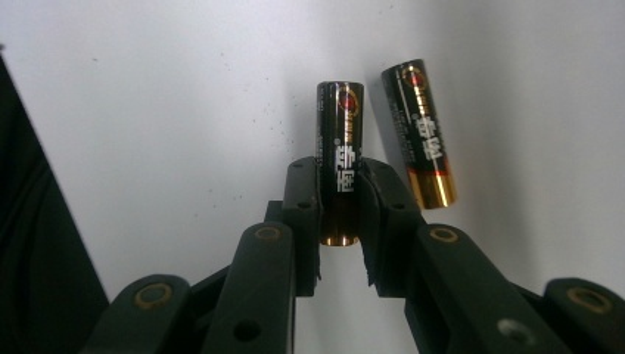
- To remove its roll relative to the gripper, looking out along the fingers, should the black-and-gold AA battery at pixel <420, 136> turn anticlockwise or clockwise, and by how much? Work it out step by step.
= Ends: upper <401, 64>; lower <439, 207>
Axis, lower to upper (right, down, forward): [-0.31, -0.94, -0.17]
Fingers: [-0.01, -0.31, 0.95]
Result: Turn it clockwise by 18°.
